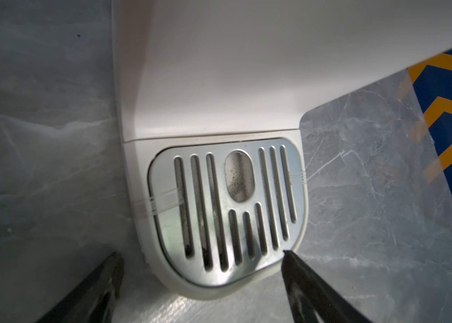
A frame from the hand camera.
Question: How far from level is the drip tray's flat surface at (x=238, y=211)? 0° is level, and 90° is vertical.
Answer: 2°.

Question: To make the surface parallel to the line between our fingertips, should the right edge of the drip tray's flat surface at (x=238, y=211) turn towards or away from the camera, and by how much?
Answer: Turn it towards the camera by 21°.

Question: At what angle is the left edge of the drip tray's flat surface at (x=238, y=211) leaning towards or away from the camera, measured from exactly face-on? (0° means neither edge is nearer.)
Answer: Towards the camera by 32°.

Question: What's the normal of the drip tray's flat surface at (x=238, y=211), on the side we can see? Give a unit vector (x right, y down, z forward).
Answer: x=0.47, y=-0.11, z=-0.87

